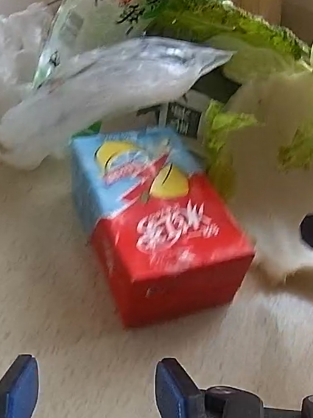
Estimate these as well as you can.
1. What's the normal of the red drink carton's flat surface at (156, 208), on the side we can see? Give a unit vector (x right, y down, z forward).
[0.17, -0.69, -0.70]
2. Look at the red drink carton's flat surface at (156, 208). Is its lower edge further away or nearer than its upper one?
Nearer
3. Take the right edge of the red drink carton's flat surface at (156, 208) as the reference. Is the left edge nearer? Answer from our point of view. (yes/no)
Yes
